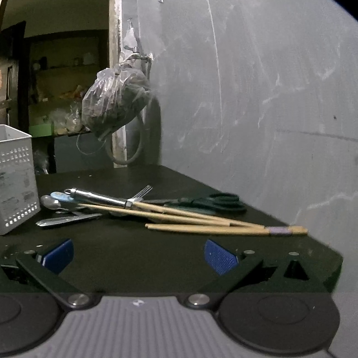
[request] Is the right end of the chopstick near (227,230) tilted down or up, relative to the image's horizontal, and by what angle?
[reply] Down by 2 degrees
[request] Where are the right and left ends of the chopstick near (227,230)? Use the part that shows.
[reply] (308,231) and (145,226)
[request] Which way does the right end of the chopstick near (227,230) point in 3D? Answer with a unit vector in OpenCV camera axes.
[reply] (1.00, 0.03, -0.05)
